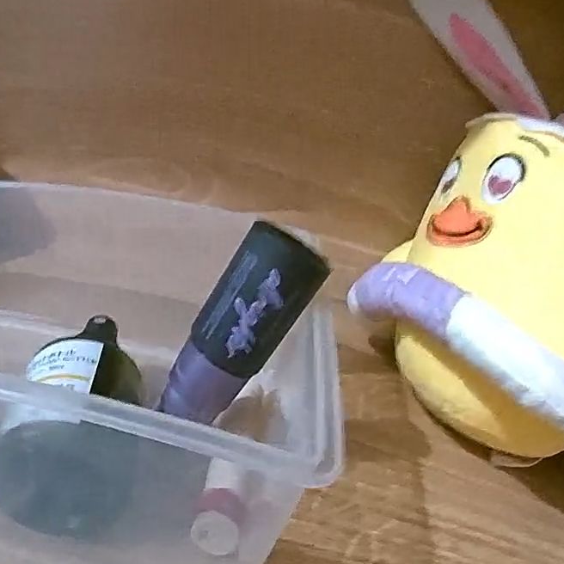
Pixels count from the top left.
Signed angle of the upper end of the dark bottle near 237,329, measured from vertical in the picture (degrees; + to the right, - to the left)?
34
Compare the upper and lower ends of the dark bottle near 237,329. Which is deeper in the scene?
lower
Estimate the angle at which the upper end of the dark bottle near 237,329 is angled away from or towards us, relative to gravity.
2 degrees away
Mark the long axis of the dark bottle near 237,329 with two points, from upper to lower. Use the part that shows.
299,239 and 174,420
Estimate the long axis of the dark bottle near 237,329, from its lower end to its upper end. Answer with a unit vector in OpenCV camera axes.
(0.56, -0.79, -0.26)
